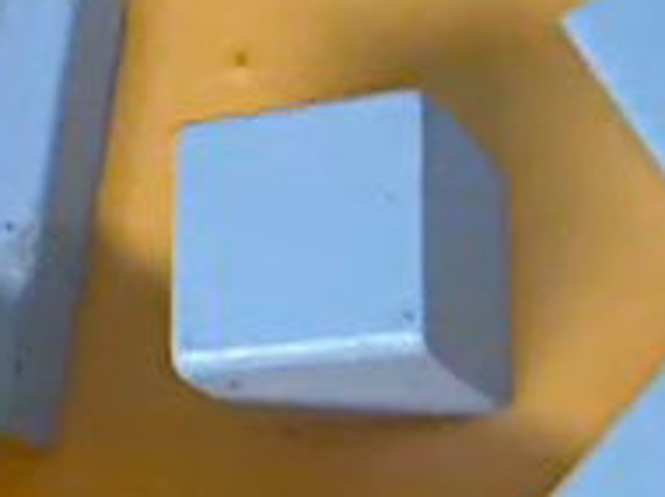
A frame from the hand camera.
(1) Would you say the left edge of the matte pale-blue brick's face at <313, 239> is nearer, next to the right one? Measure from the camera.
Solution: no
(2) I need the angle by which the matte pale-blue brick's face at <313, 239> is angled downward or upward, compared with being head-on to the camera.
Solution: up by 16°
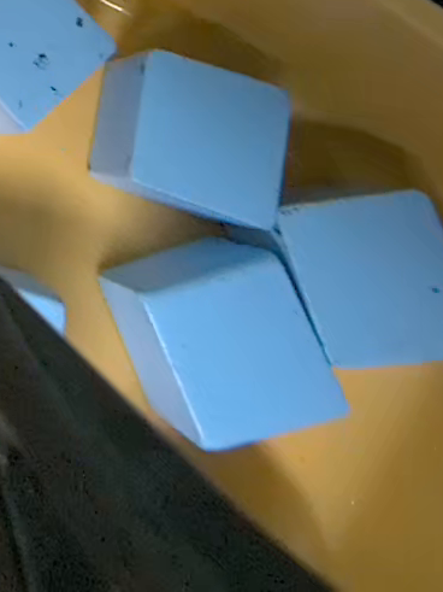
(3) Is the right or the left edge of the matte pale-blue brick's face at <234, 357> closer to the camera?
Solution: left
